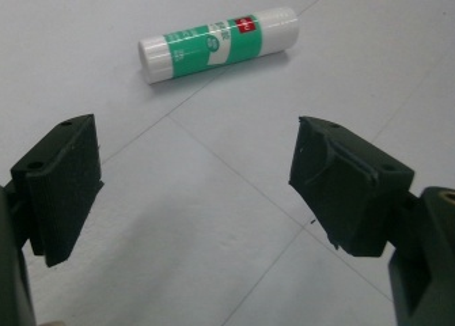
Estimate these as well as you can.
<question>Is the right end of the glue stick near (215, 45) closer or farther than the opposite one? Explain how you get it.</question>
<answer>Ends: right (297, 25); left (141, 64)
Axis, left to right (right, down, forward): [0.91, -0.29, 0.30]
Result: farther</answer>
